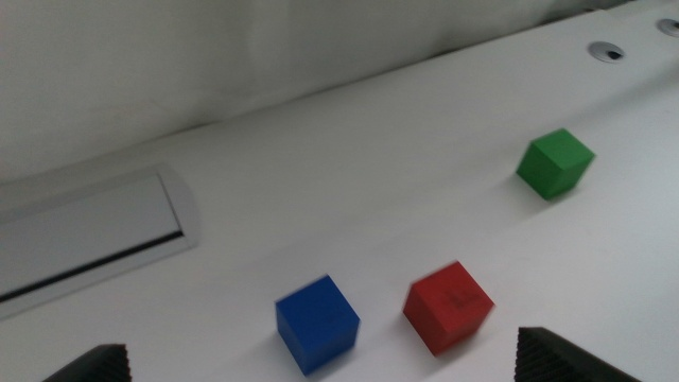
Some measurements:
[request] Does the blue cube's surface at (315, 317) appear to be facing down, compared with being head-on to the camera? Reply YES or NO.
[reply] NO
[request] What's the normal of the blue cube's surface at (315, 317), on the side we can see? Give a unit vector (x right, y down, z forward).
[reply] x=0.02, y=-0.60, z=-0.80
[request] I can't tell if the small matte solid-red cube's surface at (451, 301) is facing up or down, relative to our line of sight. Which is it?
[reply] Up.
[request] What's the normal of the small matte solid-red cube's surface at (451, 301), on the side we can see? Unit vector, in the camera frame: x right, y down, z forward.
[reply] x=0.03, y=-0.61, z=-0.79
